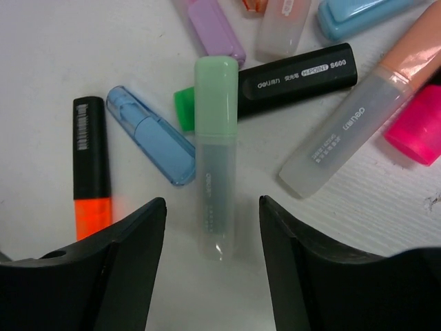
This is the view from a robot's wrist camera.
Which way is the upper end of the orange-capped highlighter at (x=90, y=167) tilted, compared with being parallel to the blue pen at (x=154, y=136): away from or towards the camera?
towards the camera
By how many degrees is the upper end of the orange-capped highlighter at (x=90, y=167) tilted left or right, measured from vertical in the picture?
left by 4 degrees
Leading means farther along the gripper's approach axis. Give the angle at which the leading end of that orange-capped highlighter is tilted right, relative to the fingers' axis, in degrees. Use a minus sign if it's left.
-6
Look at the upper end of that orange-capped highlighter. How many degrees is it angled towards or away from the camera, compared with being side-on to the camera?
away from the camera by 6 degrees
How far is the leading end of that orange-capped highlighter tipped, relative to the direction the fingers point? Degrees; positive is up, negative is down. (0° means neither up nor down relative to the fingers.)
37
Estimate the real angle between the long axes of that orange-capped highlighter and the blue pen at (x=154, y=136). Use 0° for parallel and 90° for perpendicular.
40 degrees
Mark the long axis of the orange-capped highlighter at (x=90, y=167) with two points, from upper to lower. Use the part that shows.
(x=86, y=96) and (x=96, y=237)
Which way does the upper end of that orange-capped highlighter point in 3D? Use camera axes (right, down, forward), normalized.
(-0.10, -0.99, 0.07)
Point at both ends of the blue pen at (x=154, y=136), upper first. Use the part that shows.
(x=110, y=90) and (x=194, y=178)
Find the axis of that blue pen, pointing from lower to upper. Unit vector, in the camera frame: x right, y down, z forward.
(-0.69, -0.69, 0.23)
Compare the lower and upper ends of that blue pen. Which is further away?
the upper end
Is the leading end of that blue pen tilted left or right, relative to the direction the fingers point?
left
